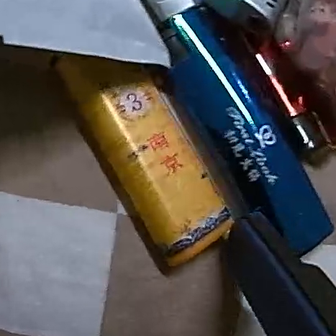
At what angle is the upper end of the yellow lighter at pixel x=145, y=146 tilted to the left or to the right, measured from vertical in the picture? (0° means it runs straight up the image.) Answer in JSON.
{"direction": "left", "degrees": 31}
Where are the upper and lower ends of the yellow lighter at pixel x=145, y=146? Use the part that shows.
x=81, y=42 and x=204, y=250
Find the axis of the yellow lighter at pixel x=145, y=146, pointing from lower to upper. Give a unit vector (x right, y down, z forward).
[-0.51, -0.86, 0.03]
